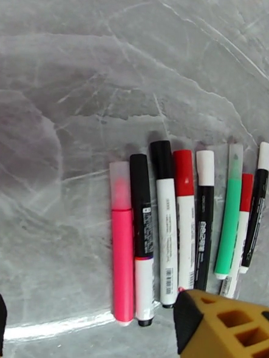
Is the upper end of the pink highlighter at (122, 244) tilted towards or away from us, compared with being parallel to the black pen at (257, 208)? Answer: Towards.
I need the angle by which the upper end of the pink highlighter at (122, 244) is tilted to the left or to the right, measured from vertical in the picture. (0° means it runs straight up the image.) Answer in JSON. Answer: {"direction": "left", "degrees": 1}
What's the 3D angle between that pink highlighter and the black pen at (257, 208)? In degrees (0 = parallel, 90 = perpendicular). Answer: 19 degrees.
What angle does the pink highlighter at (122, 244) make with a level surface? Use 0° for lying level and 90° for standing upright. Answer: 0 degrees.
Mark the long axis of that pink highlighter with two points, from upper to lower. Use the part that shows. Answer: (120, 161) and (123, 325)
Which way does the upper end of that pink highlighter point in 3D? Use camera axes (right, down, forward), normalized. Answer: x=-0.04, y=-1.00, z=0.03
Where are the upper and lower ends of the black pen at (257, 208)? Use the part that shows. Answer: (264, 142) and (242, 273)
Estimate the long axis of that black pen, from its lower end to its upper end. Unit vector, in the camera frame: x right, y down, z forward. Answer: x=0.24, y=-0.95, z=0.18
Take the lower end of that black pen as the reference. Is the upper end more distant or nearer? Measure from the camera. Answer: More distant.
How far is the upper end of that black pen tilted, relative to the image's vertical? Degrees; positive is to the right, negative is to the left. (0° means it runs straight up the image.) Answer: 10
